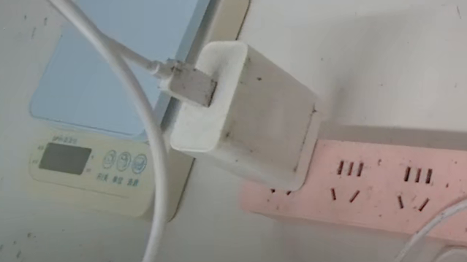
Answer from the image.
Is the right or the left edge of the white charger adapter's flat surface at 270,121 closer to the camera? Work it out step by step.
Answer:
Normal (right, down, forward): (0.63, 0.04, -0.77)
Result: left
